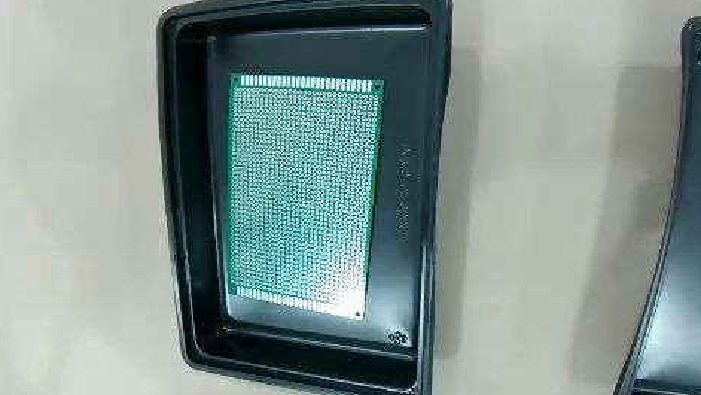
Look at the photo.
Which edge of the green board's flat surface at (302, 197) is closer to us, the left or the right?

the right edge

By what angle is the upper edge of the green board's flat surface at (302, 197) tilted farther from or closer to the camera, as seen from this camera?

closer to the camera by 11 degrees

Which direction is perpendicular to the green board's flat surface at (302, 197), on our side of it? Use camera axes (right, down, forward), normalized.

(-0.30, 0.17, -0.94)

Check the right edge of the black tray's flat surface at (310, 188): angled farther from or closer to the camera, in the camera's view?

closer to the camera

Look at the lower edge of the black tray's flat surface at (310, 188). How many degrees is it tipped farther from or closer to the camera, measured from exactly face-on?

farther from the camera by 10 degrees

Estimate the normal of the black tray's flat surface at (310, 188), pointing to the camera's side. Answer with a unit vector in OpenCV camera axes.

(-0.30, 0.17, -0.94)

